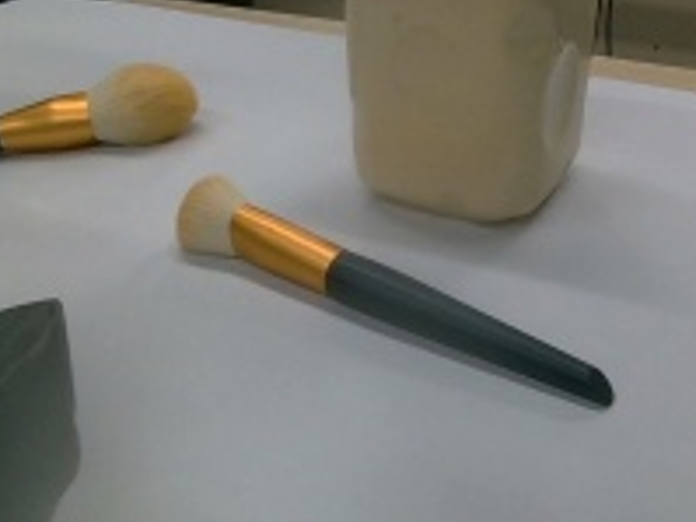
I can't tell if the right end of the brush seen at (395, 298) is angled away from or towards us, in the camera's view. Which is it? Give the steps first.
Ends: right (614, 395); left (182, 203)
Axis, left to right (right, down, forward): [0.80, 0.35, -0.48]
Result: towards

